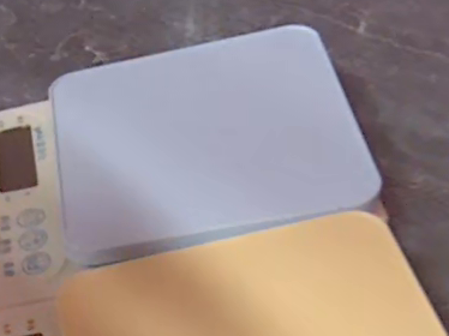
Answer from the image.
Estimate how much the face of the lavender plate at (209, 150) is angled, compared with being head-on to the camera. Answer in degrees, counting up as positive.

55

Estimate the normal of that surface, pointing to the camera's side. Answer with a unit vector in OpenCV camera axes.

[0.00, -0.81, -0.58]

